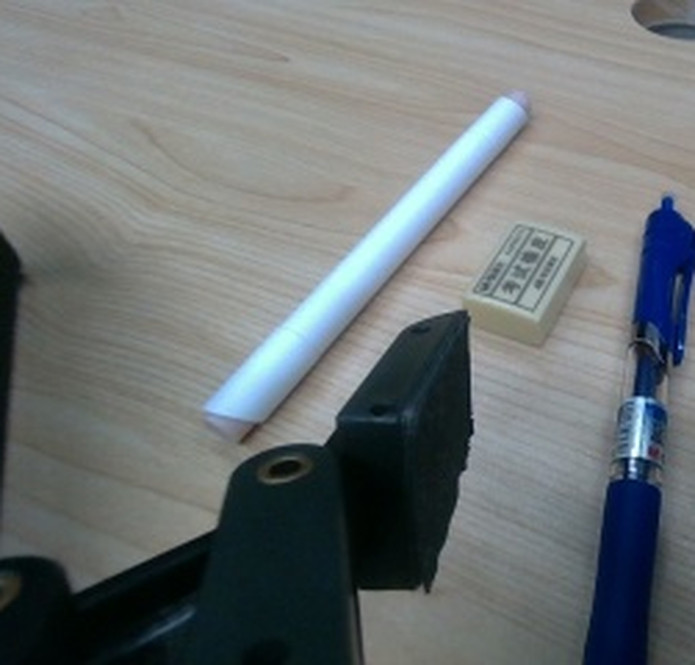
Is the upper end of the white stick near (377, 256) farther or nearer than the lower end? Farther
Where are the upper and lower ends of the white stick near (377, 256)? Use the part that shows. (525, 96) and (218, 429)
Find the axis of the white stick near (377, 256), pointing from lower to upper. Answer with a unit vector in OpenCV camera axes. [0.59, -0.72, 0.36]
